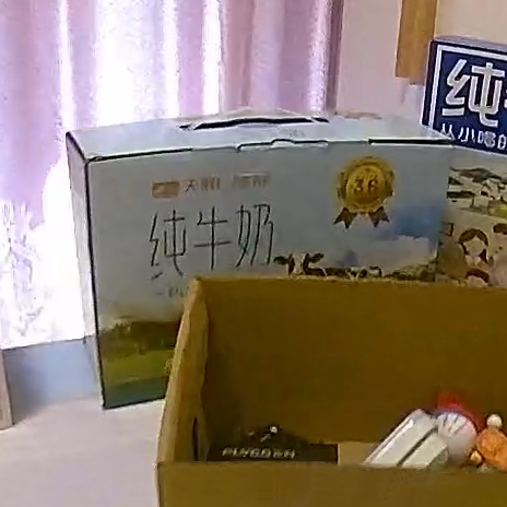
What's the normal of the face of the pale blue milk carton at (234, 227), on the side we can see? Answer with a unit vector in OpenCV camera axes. x=0.31, y=0.33, z=-0.89
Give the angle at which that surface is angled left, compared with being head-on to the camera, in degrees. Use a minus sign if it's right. -18
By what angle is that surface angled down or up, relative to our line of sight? 18° down
